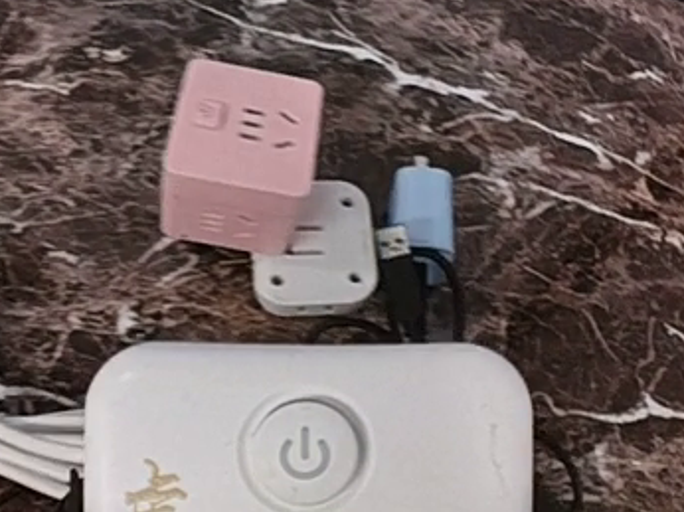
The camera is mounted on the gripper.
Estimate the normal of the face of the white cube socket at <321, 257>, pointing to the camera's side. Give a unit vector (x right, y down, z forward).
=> (0.11, -0.41, -0.90)
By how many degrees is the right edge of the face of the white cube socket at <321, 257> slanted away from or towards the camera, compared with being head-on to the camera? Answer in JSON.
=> {"direction": "away", "degrees": 5}
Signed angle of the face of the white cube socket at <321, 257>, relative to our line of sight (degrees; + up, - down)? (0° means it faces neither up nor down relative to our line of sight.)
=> 24
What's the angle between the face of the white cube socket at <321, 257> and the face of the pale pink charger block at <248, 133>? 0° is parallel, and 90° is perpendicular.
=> 8°
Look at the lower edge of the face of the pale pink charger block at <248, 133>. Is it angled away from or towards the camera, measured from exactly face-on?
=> towards
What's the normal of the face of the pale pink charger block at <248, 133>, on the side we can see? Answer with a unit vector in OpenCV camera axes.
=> (0.24, -0.39, -0.89)
